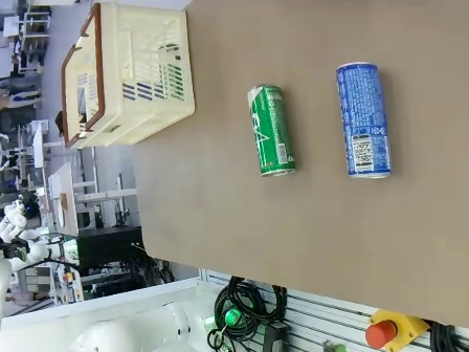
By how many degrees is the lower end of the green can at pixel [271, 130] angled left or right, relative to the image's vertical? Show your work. Ends: lower [278, 175]; upper [264, 84]
Result: right by 9 degrees
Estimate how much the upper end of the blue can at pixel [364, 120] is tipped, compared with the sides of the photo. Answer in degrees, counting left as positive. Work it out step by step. Ends: upper [355, 62]; lower [371, 178]
Result: 8
